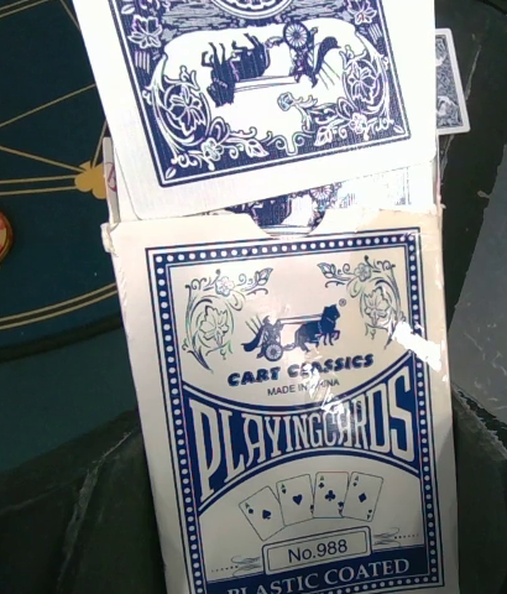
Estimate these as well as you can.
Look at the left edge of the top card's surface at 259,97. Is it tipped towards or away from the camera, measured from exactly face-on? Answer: towards the camera
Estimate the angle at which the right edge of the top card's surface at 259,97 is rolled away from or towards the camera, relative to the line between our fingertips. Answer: away from the camera by 16°
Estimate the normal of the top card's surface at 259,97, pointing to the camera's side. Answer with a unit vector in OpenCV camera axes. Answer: (0.13, 0.03, -0.99)
